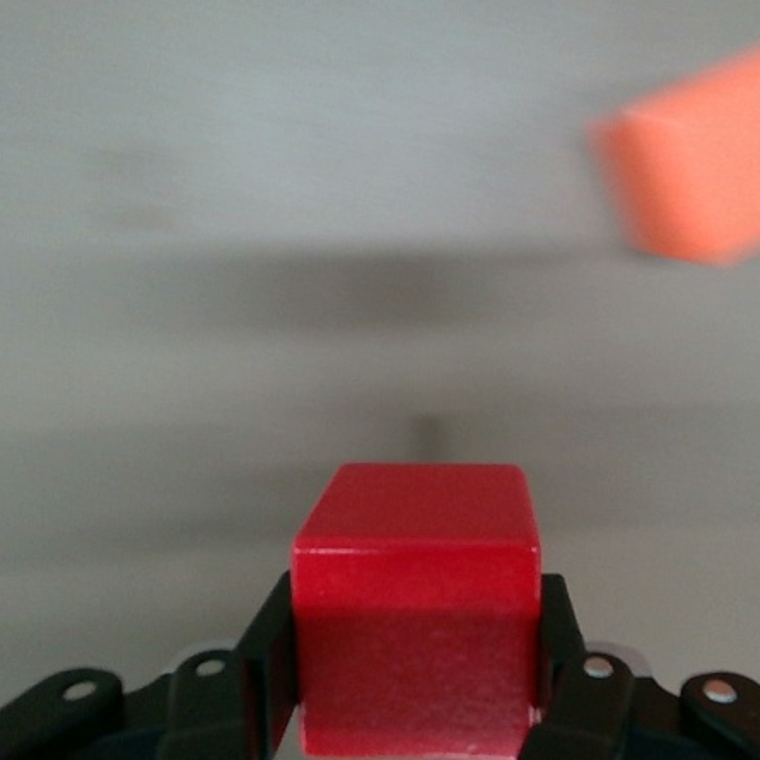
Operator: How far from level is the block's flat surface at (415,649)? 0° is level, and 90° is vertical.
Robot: 10 degrees
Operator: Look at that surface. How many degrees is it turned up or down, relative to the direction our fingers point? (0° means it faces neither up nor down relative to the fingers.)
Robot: down by 2 degrees
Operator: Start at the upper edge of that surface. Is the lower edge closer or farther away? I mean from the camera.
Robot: farther away
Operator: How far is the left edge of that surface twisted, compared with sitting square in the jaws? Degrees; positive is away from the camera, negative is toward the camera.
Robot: 0
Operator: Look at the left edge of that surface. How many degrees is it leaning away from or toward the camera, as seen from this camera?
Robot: away by 4 degrees
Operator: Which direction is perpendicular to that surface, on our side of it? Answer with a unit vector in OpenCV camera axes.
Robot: [-0.13, 0.16, -0.98]
